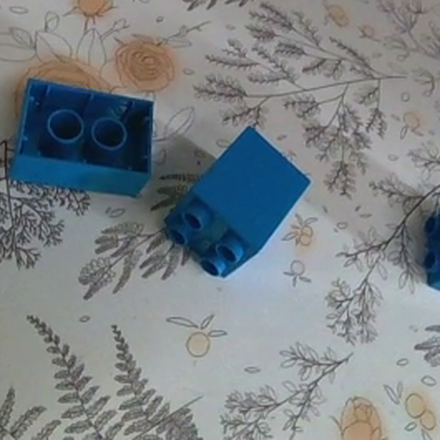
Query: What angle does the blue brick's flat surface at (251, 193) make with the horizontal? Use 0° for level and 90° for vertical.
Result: 1 degree
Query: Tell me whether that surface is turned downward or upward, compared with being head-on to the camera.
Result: up
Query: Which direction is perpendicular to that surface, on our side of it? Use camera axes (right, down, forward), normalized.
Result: (0.36, -0.35, -0.87)
